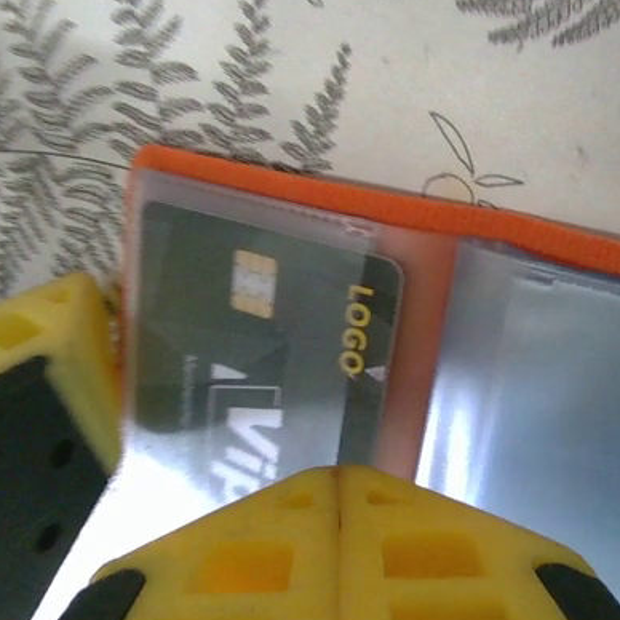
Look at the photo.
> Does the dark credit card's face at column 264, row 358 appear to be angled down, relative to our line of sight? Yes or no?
Yes.
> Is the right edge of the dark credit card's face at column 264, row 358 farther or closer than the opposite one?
Closer.
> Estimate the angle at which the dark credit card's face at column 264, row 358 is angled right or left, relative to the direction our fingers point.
Left by 30 degrees.
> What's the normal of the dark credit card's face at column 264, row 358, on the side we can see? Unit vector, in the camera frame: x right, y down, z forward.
(-0.51, 0.24, -0.82)
